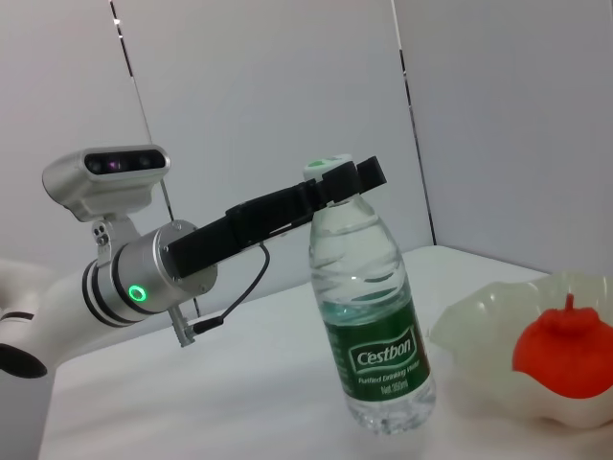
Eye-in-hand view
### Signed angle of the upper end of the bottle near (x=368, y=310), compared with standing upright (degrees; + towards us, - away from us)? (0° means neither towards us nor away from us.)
-3

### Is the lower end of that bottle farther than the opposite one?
yes

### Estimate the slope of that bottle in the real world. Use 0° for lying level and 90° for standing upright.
87 degrees

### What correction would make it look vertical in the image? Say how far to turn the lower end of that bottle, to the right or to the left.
turn it 13 degrees to the left

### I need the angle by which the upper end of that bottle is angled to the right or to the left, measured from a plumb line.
2 degrees to the left

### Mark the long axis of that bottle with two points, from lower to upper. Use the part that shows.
(x=397, y=432) and (x=342, y=196)

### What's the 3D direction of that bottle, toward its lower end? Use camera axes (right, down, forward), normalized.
[0.24, 0.96, 0.15]

